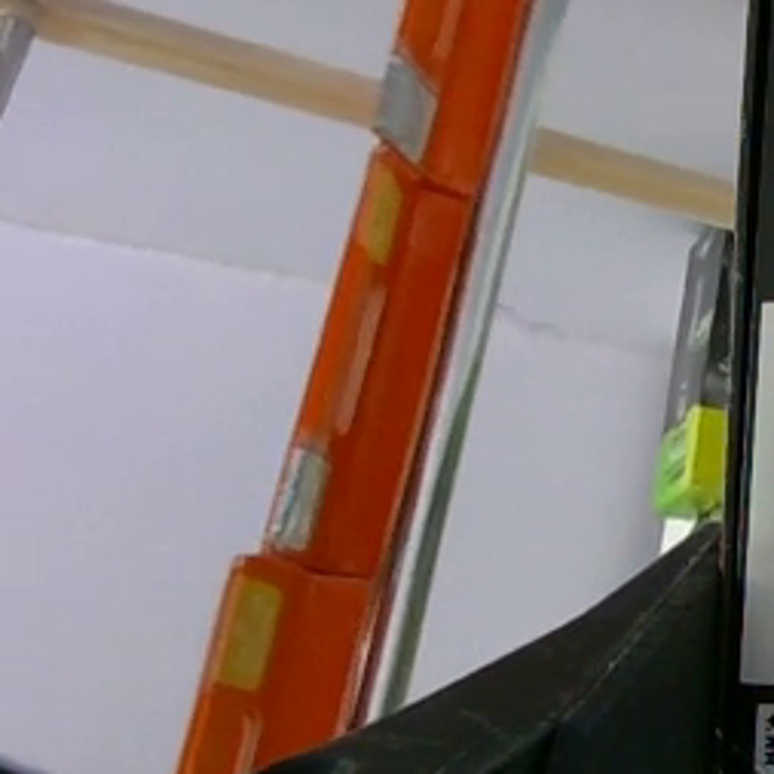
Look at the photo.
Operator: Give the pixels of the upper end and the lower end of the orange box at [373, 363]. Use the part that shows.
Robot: [424, 158] and [322, 573]
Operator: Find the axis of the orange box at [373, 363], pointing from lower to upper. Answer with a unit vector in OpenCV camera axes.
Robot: (0.20, -0.93, 0.32)
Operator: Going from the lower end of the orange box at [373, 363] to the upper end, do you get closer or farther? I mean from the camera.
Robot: farther
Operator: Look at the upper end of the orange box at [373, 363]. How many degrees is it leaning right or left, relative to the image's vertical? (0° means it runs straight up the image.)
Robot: 14 degrees right
